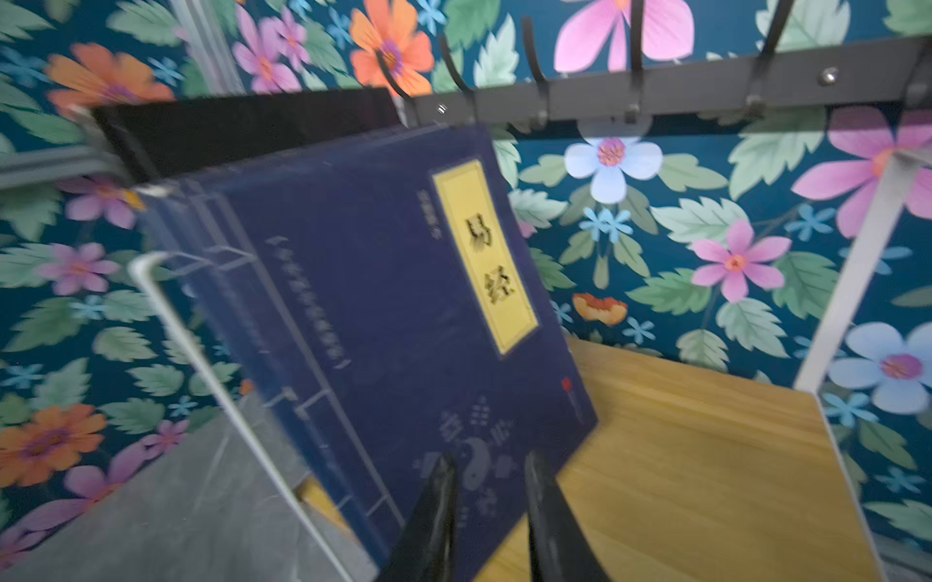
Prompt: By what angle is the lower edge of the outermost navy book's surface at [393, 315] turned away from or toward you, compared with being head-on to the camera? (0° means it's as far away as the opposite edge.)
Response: Away by 7°.

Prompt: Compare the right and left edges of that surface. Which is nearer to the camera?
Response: Left.

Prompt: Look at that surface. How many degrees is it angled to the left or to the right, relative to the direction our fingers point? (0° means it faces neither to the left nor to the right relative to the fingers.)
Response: Right by 41°.

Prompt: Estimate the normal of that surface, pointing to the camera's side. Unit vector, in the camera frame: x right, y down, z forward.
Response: (0.58, 0.05, -0.81)

